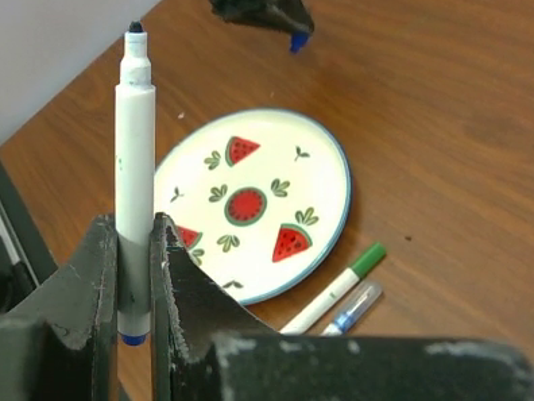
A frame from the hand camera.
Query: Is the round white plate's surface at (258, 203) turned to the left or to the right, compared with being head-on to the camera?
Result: to the left
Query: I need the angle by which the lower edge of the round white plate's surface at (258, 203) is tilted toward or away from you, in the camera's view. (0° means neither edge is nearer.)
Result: 31° toward me
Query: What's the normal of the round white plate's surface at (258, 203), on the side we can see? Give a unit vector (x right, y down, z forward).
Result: x=-0.33, y=-0.49, z=-0.81
